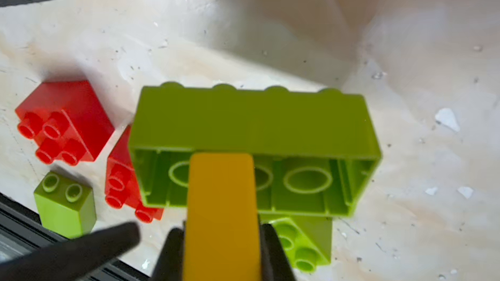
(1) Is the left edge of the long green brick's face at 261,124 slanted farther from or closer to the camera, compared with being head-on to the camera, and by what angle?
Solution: 6° closer.
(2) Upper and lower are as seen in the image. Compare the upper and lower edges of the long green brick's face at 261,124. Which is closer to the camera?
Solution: Lower.
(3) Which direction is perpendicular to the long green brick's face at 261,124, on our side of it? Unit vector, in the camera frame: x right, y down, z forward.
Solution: x=0.07, y=-0.47, z=-0.88
